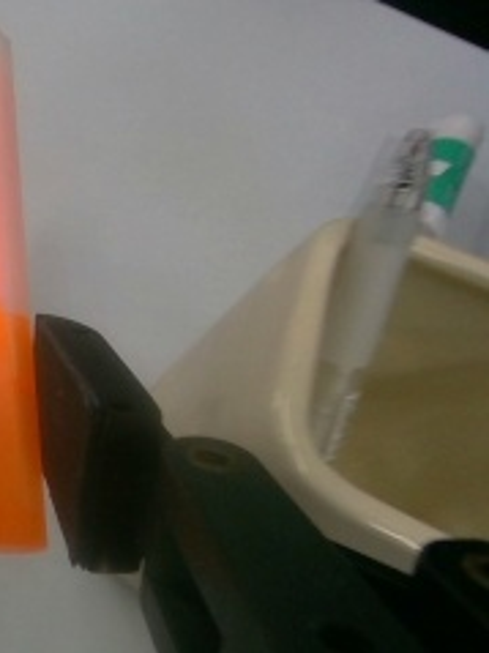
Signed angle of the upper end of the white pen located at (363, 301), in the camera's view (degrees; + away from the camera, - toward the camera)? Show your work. Ends: upper (416, 132); lower (315, 454)
Axis, lower to upper (right, down, forward): (0.18, -0.91, -0.37)
Result: -19
